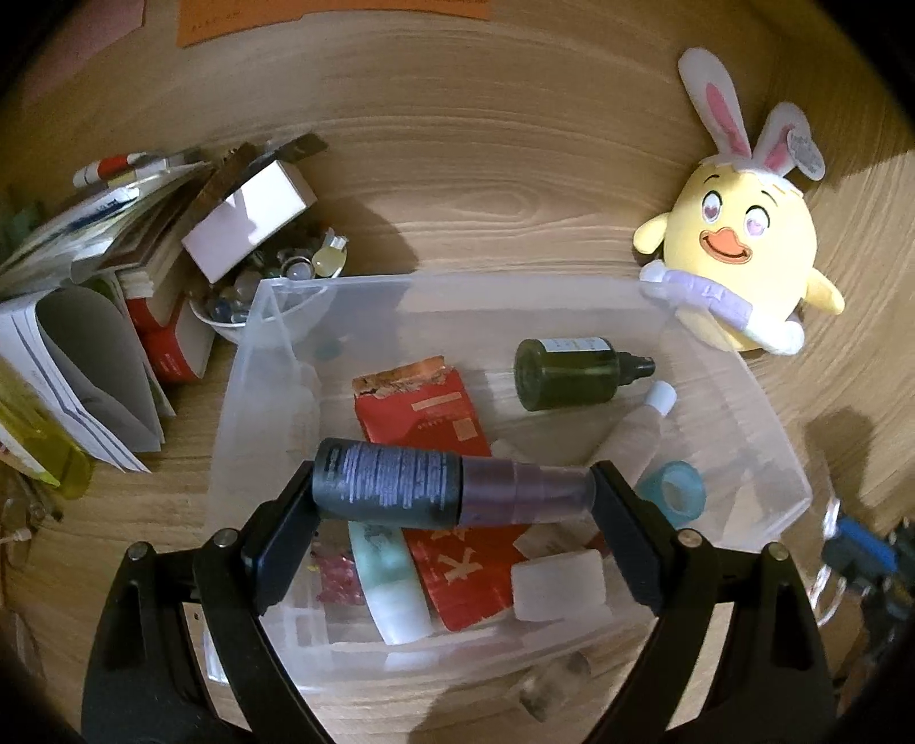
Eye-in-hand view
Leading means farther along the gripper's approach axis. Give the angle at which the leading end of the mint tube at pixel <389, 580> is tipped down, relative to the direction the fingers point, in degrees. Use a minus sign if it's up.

-44

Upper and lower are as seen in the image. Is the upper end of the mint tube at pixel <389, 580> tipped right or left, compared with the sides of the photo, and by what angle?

20 degrees left

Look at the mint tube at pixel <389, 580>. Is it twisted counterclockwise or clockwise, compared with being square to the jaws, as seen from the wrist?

counterclockwise

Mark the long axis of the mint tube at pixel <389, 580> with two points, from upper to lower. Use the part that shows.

<368, 517> and <413, 641>

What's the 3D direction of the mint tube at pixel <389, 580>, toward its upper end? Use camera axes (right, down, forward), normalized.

(-0.35, -0.81, 0.47)

